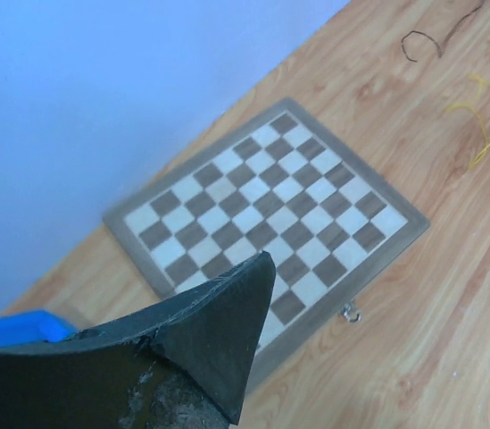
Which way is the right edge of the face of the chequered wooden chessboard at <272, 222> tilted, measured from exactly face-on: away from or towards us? towards
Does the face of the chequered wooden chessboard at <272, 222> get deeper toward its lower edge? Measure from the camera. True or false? false
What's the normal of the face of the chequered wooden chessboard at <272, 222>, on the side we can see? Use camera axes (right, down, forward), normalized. x=-0.28, y=-0.46, z=-0.84
